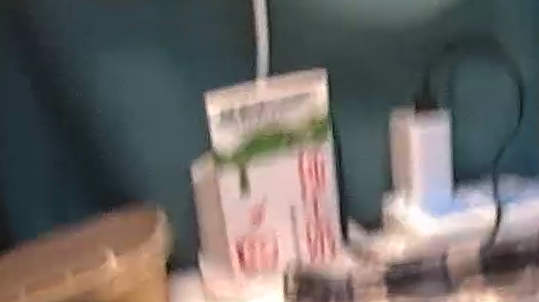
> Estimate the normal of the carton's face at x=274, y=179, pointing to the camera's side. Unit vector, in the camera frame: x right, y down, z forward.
x=0.09, y=0.13, z=-0.99
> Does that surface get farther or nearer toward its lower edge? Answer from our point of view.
Farther
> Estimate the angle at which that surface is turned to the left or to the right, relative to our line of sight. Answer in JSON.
{"direction": "right", "degrees": 6}
